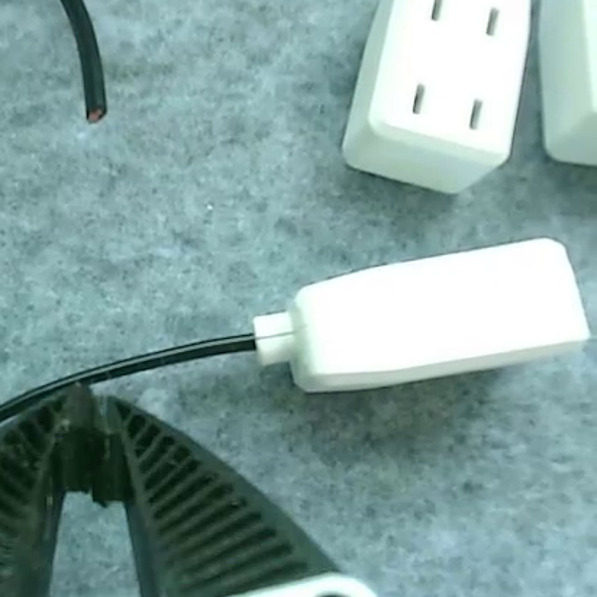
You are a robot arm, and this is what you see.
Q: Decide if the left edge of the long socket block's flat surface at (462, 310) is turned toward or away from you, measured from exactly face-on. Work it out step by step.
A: Normal (right, down, forward): (0.16, -0.23, -0.96)
Result: toward
